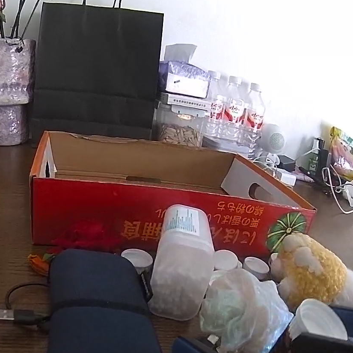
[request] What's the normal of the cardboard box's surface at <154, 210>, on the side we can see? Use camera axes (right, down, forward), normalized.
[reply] [0.29, 0.38, -0.88]
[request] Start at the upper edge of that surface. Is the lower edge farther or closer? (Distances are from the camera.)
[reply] farther
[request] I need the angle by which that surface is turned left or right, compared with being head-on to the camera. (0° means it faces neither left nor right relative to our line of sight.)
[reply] 15° right
